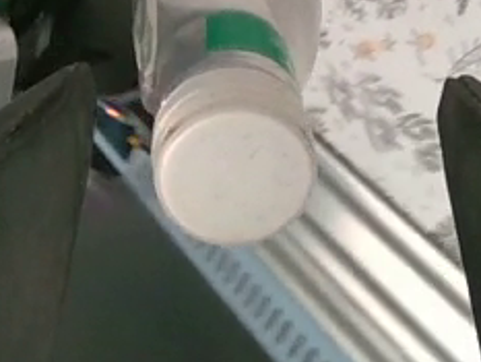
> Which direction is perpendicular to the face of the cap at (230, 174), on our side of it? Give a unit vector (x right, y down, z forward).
[0.03, 0.50, -0.86]
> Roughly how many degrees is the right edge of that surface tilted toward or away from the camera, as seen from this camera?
Away by 1 deg.
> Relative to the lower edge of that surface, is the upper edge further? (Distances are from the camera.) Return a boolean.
False
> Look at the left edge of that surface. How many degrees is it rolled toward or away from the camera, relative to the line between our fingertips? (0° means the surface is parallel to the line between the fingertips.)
Toward by 4 deg.
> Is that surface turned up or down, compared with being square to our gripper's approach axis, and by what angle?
Up by 33 deg.
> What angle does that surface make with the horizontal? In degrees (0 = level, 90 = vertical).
50 deg.
